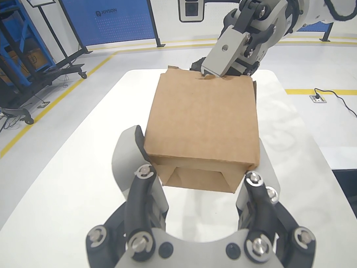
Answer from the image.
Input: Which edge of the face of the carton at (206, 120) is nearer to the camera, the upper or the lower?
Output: Lower
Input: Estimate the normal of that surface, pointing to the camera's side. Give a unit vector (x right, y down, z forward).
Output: [-0.13, -0.55, -0.82]
